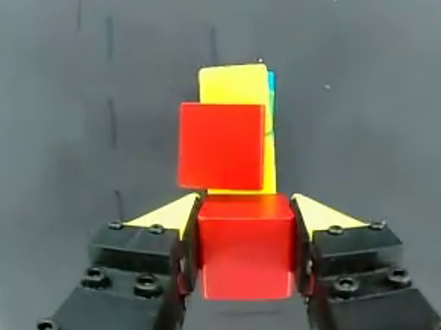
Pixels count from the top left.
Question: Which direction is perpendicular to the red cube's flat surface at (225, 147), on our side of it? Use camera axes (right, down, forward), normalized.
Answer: (-0.11, 0.14, -0.98)

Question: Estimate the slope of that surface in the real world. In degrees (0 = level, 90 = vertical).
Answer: 1°

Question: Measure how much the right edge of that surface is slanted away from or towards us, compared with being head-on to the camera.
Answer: towards us by 5°

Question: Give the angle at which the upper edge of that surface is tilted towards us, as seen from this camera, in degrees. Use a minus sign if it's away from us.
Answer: 5

